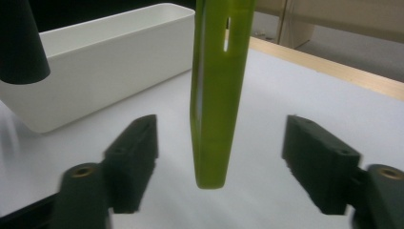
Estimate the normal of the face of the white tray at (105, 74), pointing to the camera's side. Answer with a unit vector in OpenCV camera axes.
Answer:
(0.62, 0.51, -0.59)
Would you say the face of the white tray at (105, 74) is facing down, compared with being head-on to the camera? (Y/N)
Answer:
Y
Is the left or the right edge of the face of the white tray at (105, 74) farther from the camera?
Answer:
right
